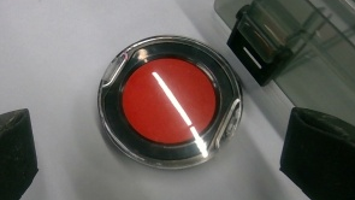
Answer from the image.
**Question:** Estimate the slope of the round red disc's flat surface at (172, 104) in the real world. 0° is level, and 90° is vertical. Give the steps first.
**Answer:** Normal (right, down, forward): (0.08, -0.39, -0.92)
Up: (0.08, -0.43, -0.90)
Result: 2 deg

